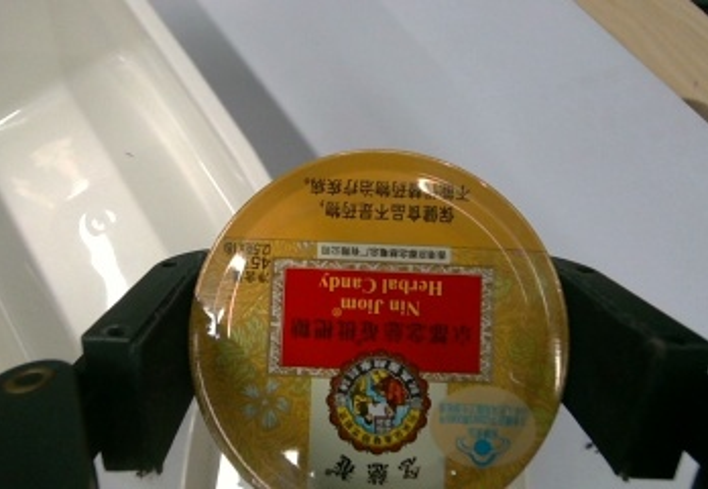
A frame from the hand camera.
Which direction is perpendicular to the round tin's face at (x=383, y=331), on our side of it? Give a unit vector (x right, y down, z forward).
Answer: x=0.04, y=-0.15, z=-0.99
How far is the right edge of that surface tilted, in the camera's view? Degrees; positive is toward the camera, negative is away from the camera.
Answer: -6
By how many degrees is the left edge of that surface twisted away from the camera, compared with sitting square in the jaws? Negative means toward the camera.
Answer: 2
